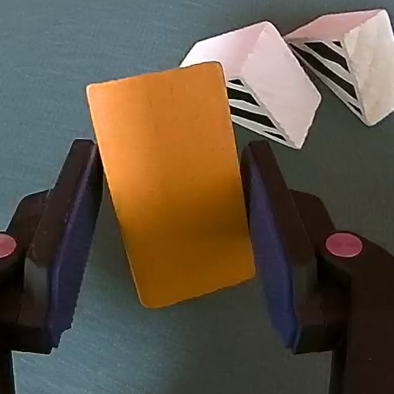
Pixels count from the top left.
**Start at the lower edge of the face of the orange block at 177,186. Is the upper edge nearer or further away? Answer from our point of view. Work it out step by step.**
Normal (right, down, forward): (0.25, 0.39, -0.89)
Result: nearer

